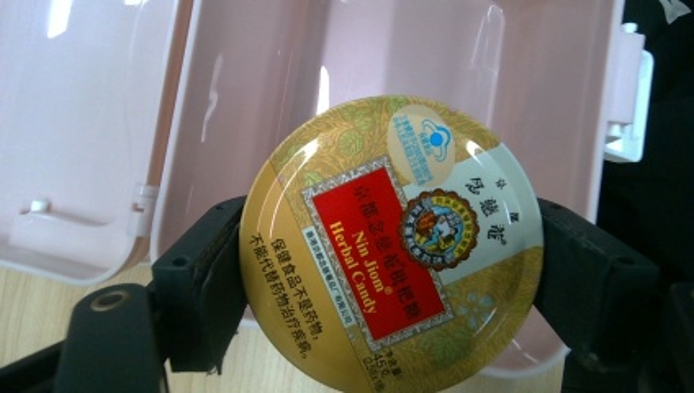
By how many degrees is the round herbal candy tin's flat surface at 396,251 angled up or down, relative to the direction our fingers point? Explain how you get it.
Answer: Normal (right, down, forward): [0.02, 0.04, -1.00]
Fingers: [0.00, -0.30, 0.95]
Result: up by 15 degrees
